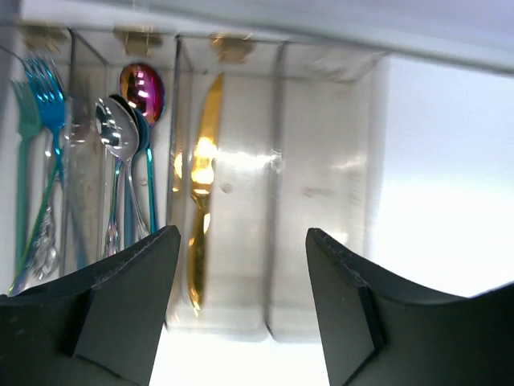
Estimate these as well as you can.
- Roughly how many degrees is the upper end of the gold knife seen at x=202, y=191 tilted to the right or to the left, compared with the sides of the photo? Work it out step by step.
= Ends: upper x=213, y=72; lower x=192, y=310
Result: right by 5 degrees
